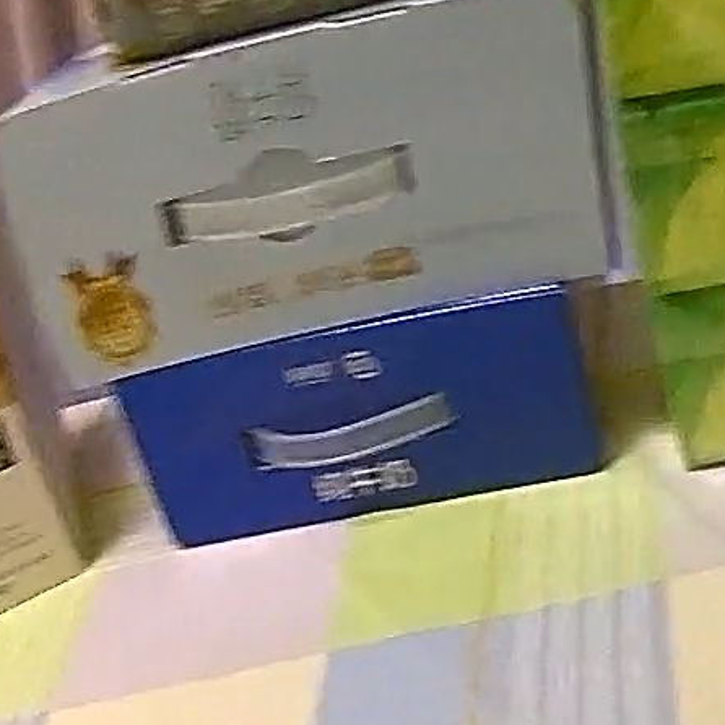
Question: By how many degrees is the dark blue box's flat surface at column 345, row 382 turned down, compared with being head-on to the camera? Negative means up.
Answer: 26

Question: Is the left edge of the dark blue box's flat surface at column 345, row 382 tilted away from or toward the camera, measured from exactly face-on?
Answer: Away from the camera.

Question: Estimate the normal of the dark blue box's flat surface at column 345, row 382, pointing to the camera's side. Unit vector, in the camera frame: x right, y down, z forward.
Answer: (-0.20, 0.42, -0.88)

